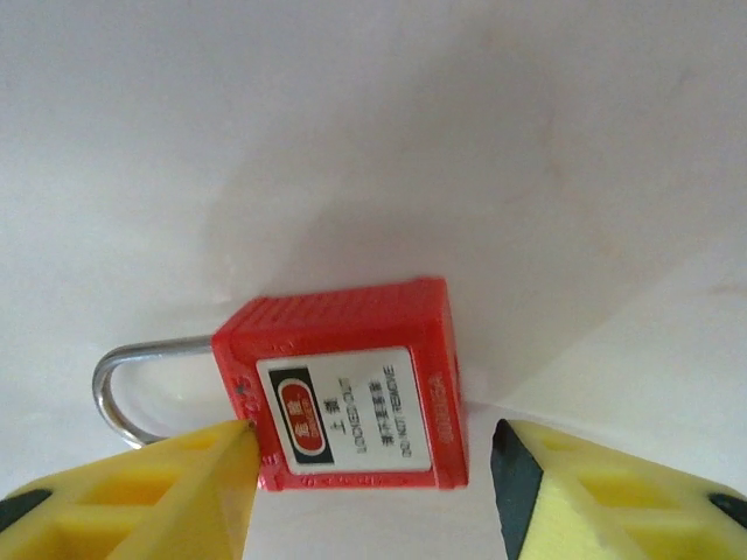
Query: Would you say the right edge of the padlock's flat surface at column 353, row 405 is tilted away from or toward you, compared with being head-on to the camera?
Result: toward
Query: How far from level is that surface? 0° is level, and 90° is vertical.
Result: 4 degrees
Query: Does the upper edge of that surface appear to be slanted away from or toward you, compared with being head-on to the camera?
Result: toward
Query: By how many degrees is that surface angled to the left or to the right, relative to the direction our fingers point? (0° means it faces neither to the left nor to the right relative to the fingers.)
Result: left by 6 degrees
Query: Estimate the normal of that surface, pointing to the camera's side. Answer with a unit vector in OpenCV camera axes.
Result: x=-0.12, y=0.38, z=-0.92
